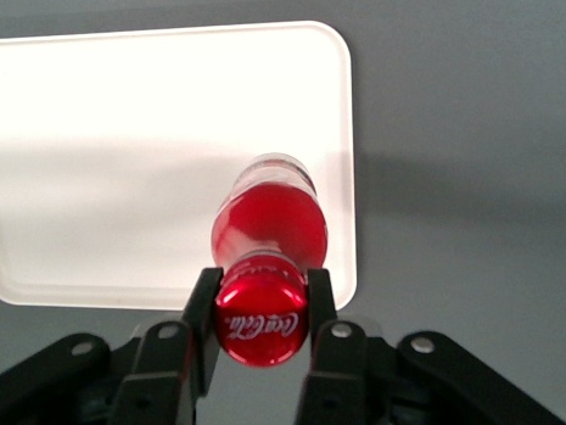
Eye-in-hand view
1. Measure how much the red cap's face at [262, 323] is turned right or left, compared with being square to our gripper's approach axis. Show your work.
Normal (right, down, forward): (0.04, 0.22, -0.98)
Fingers: (0.02, -0.29, 0.96)
Result: right by 3 degrees
